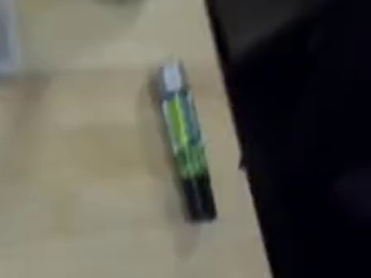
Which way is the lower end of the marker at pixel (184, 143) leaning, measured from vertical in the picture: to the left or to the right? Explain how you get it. Ends: lower (205, 222); upper (163, 64)
Result: right
